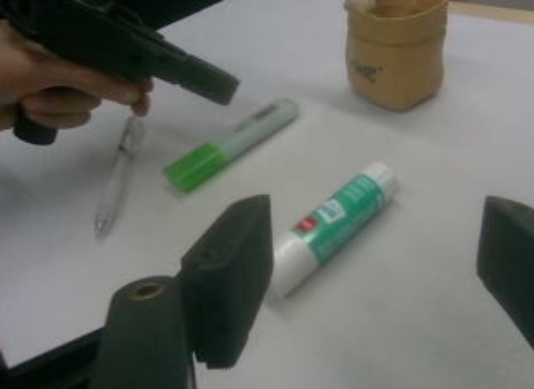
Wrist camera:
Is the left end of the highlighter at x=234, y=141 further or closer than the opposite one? Closer
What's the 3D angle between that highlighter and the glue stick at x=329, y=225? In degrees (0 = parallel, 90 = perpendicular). 1°
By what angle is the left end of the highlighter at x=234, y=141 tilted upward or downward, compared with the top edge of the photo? Downward by 33°
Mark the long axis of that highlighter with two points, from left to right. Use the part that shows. x=170, y=182 and x=295, y=102
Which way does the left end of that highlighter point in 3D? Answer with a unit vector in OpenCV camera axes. x=-0.75, y=0.58, z=-0.32
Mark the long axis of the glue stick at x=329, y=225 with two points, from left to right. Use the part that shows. x=266, y=283 and x=389, y=170
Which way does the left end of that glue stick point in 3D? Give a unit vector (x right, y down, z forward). x=-0.75, y=0.59, z=-0.30
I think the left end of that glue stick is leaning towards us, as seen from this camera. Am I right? Yes
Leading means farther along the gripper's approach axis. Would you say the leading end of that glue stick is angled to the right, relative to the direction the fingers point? Yes
